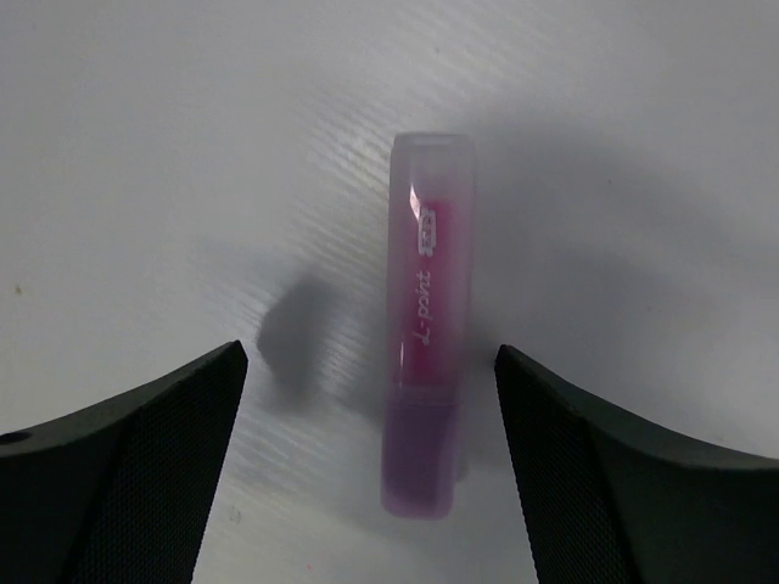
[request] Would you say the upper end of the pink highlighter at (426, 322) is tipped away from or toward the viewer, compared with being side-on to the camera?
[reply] toward
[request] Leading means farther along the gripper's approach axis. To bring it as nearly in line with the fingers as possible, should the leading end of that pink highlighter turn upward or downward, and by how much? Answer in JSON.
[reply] {"turn": "down", "degrees": 47}
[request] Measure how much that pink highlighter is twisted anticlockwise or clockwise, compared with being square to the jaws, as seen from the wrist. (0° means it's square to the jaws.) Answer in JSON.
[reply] {"direction": "clockwise", "degrees": 3}
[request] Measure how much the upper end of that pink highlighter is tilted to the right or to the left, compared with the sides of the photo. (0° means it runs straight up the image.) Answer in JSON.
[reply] {"direction": "right", "degrees": 4}
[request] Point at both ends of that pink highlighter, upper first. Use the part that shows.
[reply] (438, 134) and (413, 517)
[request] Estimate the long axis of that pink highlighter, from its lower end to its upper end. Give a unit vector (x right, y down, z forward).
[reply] [0.05, -0.99, -0.13]
